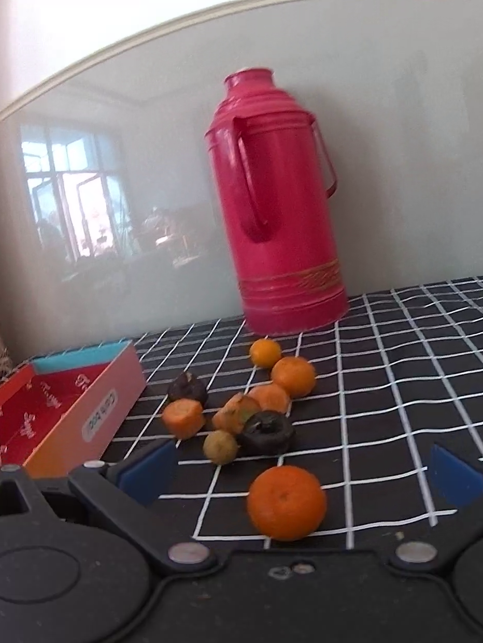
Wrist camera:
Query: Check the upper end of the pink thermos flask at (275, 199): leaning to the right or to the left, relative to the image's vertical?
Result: left
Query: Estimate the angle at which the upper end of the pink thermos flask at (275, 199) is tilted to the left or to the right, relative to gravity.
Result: right by 1 deg
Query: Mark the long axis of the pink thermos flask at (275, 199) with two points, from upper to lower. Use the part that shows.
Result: (250, 68) and (300, 331)
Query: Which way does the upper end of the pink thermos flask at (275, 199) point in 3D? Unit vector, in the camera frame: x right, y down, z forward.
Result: x=-0.23, y=-0.92, z=-0.31
